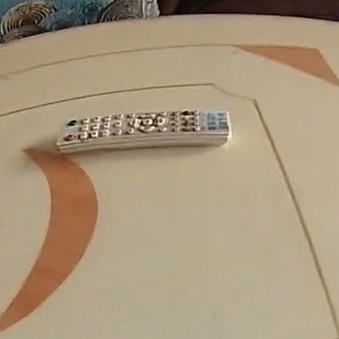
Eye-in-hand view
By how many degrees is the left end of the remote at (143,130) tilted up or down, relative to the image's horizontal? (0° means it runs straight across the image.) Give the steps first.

Ends: left (56,139); right (230,129)
Result: down by 3 degrees

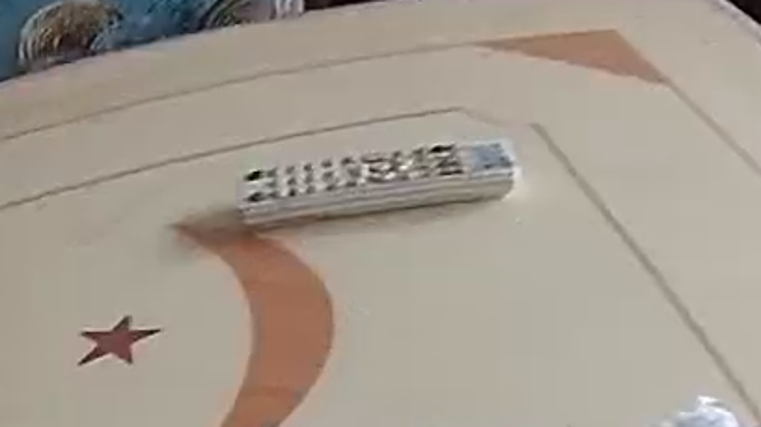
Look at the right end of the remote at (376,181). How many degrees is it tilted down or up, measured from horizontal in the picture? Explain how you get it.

Ends: right (517,165); left (236,202)
Result: up by 7 degrees

